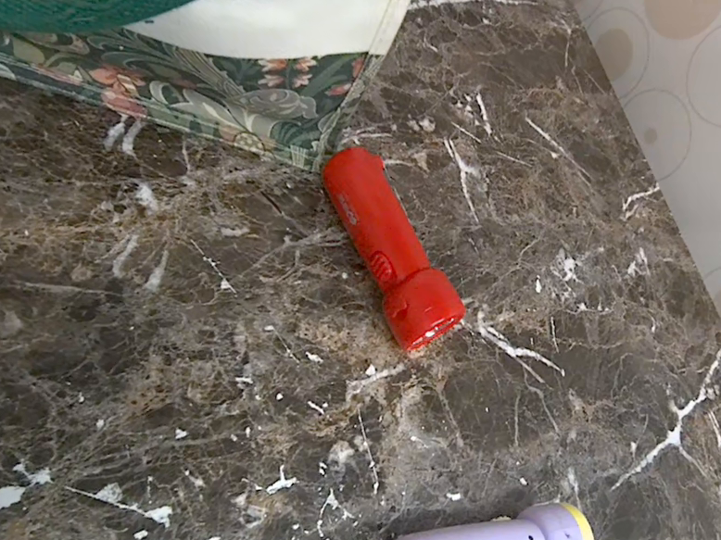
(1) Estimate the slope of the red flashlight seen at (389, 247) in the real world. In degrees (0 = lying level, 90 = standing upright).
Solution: 6°
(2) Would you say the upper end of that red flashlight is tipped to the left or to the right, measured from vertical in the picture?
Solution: To the left
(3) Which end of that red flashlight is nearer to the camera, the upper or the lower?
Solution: The lower end
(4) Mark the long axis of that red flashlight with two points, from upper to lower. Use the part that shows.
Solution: (338, 153) and (439, 337)
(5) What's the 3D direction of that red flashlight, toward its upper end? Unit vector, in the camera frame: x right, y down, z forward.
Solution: [-0.47, -0.83, 0.30]
